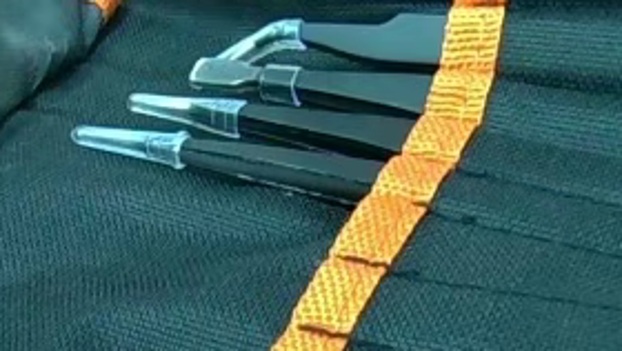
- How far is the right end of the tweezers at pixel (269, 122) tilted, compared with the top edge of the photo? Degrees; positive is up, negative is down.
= -8
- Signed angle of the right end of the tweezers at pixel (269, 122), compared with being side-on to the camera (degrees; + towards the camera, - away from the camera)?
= 22
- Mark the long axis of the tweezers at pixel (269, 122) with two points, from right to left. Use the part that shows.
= (410, 142) and (129, 103)
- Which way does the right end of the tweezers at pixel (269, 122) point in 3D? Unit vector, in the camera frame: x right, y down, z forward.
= [0.93, 0.16, -0.32]
